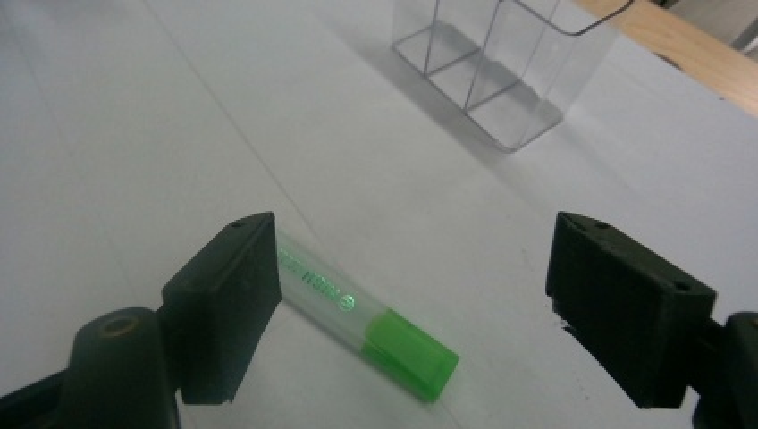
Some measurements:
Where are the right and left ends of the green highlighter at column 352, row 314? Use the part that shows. column 445, row 385 and column 265, row 246
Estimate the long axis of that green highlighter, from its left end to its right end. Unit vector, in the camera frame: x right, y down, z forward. x=0.80, y=0.54, z=-0.25
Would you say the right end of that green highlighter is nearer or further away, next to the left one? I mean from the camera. nearer
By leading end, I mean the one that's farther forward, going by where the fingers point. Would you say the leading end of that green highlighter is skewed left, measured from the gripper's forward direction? yes
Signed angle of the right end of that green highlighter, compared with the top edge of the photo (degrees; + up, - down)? -38
